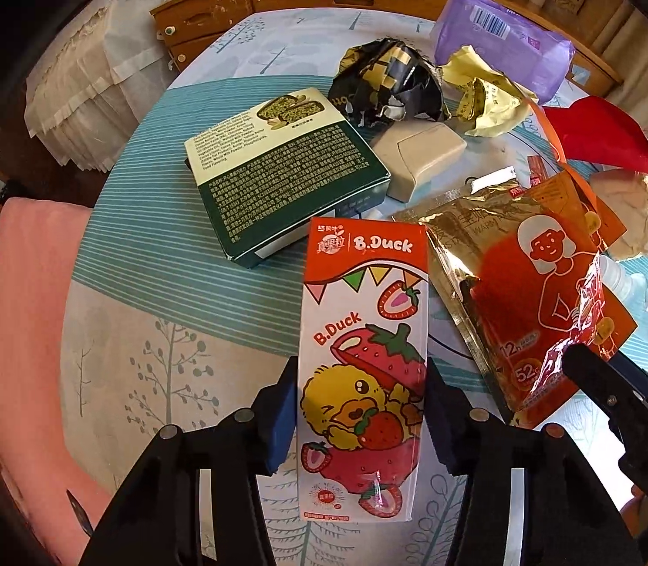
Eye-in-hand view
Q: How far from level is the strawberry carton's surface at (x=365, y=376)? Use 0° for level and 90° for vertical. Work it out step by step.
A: Normal (right, down, forward): [-0.11, -0.23, -0.97]
Up: [-0.09, -0.23, -0.97]
Result: 1 deg
